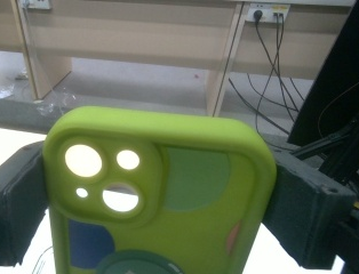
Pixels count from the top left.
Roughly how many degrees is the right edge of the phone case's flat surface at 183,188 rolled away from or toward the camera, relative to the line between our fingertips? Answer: 6 degrees toward
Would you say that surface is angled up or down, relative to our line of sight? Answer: down
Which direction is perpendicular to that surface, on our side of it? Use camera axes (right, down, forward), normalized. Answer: x=0.11, y=0.29, z=-0.95
